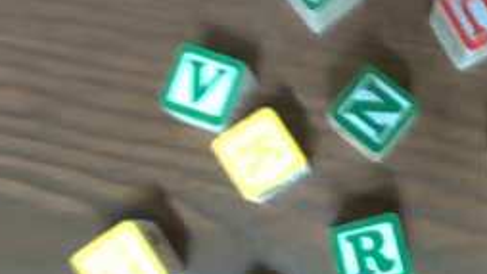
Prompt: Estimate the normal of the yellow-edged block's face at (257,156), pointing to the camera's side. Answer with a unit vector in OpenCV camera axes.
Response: (-0.14, -0.11, -0.98)

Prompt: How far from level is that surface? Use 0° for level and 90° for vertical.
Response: 4 deg

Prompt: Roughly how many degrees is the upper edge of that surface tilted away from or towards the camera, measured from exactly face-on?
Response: Away from the camera by 5 deg

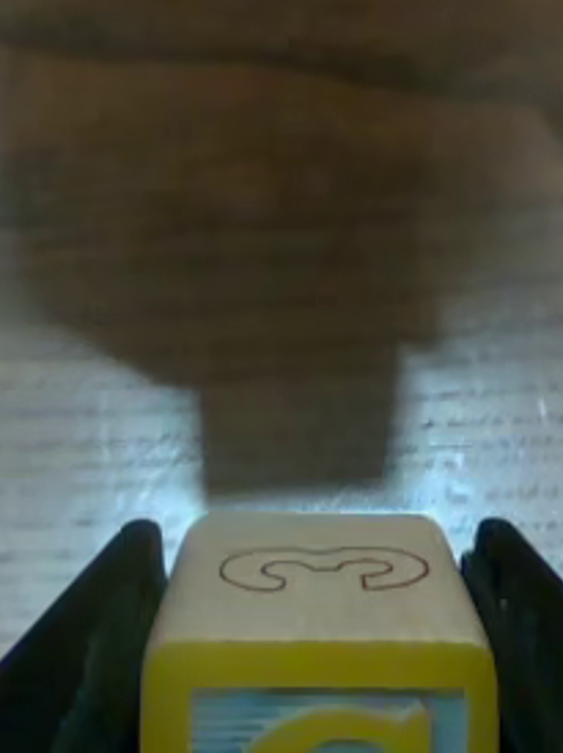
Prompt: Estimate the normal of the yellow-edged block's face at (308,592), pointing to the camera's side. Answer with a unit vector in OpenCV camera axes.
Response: (0.00, -0.96, -0.26)

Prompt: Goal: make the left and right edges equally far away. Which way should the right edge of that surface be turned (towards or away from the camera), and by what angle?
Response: 0 deg

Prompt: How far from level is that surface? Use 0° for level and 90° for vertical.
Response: 81 deg

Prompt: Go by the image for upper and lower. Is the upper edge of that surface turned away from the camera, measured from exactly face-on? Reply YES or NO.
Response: YES

